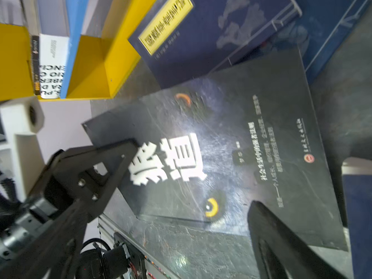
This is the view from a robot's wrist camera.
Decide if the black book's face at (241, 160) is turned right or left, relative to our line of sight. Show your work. Normal (right, down, forward): [-0.40, 0.29, -0.87]
Result: Left
